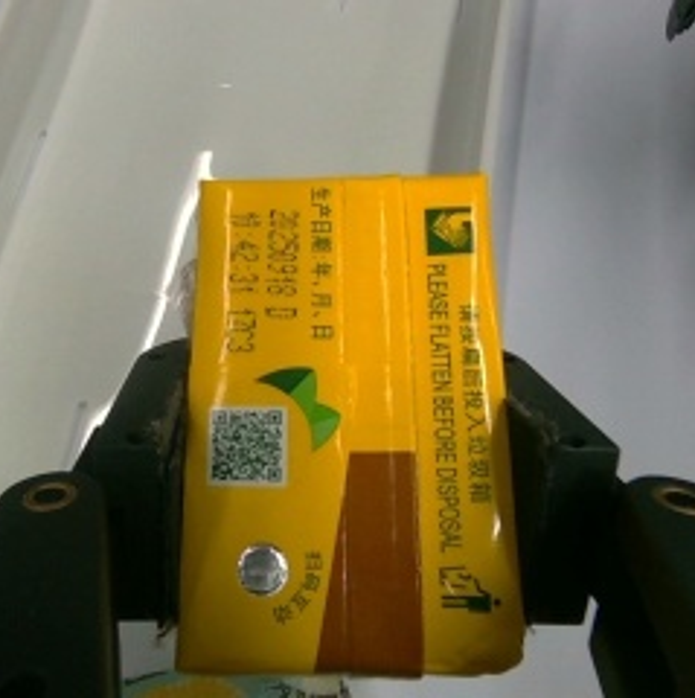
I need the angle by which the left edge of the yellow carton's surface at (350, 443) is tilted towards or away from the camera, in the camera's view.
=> 5° towards
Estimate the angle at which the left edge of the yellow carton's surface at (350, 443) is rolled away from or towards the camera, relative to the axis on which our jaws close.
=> 2° away
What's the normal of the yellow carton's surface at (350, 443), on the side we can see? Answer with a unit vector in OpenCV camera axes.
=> (0.09, -0.25, -0.96)
